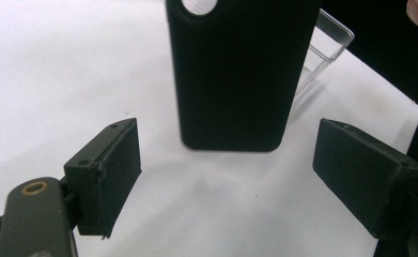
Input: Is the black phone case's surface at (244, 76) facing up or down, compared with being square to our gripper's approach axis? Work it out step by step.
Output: Normal (right, down, forward): [0.00, 0.60, -0.80]
Fingers: [-0.02, -0.30, 0.95]
Result: Down.
